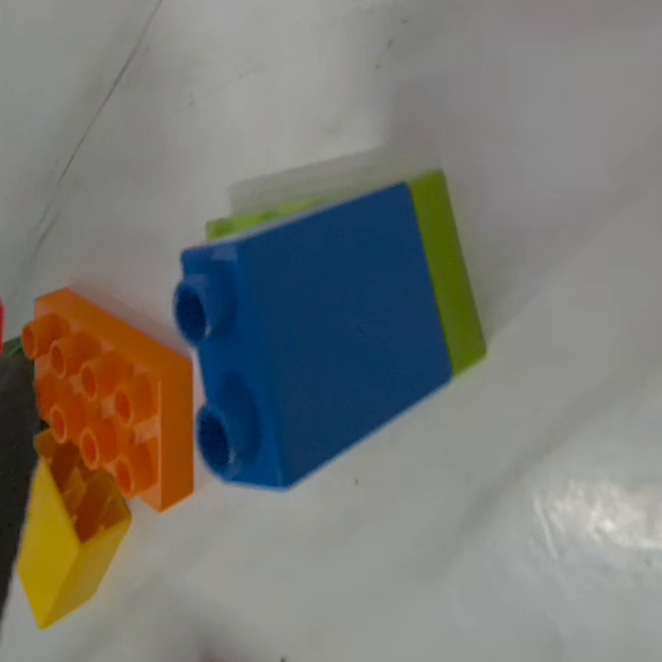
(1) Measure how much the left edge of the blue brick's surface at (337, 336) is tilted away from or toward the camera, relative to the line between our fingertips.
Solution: 42° toward the camera
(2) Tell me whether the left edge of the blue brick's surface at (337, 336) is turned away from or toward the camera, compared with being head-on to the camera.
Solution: toward the camera
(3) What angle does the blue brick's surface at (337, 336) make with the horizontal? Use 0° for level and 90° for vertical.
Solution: 88°
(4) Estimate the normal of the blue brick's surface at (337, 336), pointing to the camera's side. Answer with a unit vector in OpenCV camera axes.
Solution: (0.63, -0.07, -0.77)
